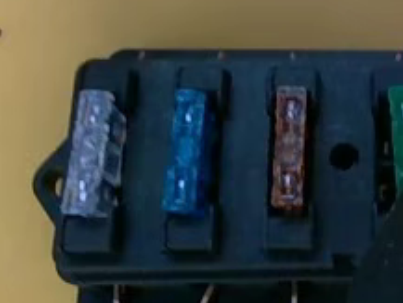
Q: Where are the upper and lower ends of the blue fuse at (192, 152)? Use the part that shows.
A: (198, 90) and (186, 216)
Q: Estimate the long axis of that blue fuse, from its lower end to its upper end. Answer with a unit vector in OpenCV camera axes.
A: x=0.07, y=-0.96, z=0.28
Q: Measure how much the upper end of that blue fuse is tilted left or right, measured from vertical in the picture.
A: right by 6°
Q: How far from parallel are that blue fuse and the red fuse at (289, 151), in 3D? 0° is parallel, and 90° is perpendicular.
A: 0°
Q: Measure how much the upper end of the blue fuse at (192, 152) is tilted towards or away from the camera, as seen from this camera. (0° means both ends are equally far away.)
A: away from the camera by 16°
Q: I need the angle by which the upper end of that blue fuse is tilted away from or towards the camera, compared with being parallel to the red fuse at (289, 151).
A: 0°
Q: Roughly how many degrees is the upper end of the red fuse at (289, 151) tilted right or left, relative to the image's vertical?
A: right by 2°
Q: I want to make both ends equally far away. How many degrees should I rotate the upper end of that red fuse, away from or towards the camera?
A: turn it towards the camera by 16°
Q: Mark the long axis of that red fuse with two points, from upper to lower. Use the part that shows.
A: (292, 88) and (287, 216)
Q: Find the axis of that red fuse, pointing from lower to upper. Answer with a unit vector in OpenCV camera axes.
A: x=0.07, y=-0.96, z=0.27
